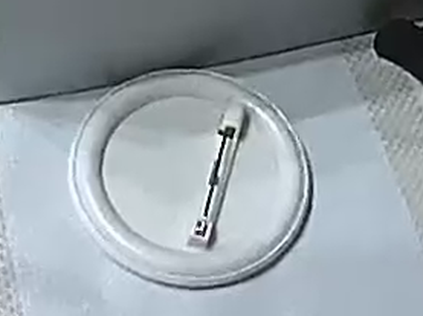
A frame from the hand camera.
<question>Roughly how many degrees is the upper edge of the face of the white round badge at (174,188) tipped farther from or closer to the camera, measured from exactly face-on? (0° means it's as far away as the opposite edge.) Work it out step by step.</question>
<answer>Normal (right, down, forward): x=0.20, y=-0.45, z=-0.87
Result: Farther by 25 deg.</answer>
